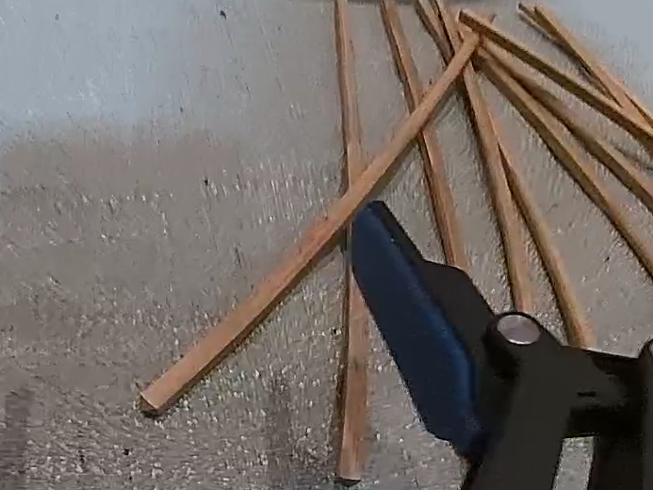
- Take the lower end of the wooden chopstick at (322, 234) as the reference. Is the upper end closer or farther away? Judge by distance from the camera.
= farther away
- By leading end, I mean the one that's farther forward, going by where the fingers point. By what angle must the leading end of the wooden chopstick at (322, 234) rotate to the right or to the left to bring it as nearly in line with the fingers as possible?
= turn it left by 48°
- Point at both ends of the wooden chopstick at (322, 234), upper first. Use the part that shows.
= (478, 36) and (144, 411)
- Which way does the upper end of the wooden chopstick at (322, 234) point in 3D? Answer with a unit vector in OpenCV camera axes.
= [0.55, -0.63, 0.55]
